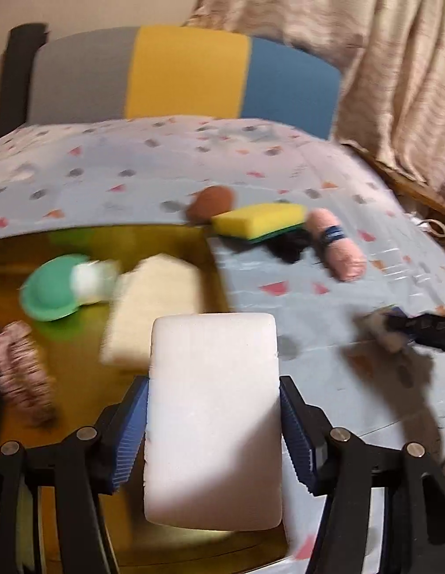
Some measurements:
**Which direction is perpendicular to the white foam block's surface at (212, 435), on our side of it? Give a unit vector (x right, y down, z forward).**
x=0.02, y=-0.43, z=-0.90

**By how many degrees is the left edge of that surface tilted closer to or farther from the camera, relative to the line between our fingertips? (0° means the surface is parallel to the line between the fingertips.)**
farther by 1 degree

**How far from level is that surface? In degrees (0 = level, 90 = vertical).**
20 degrees

